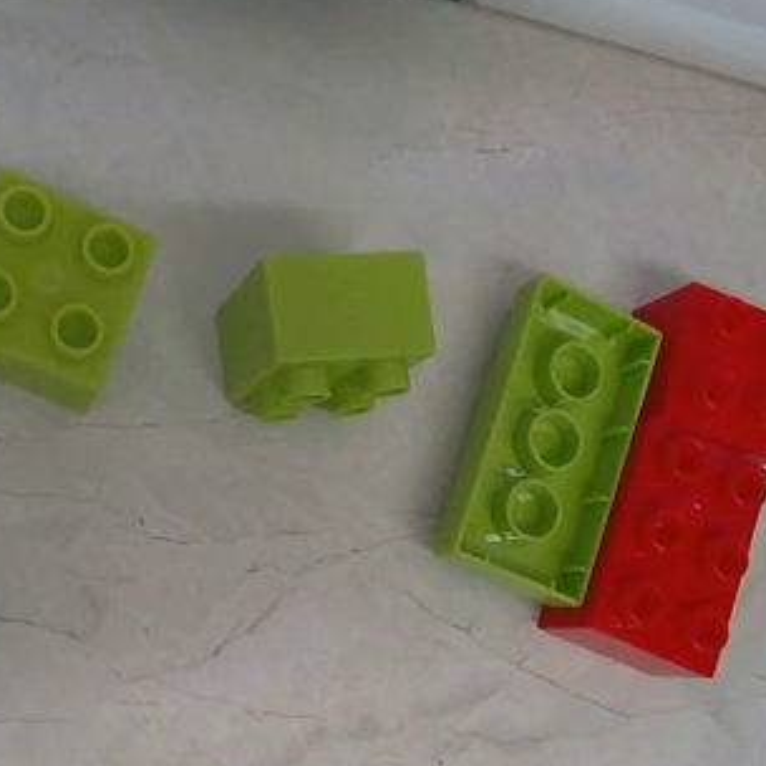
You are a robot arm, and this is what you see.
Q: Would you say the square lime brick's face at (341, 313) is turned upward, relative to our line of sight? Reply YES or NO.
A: YES
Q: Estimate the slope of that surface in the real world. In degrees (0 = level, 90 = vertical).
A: 2 degrees
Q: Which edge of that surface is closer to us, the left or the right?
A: left
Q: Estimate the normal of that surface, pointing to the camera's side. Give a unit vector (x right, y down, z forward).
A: (0.42, -0.27, -0.87)
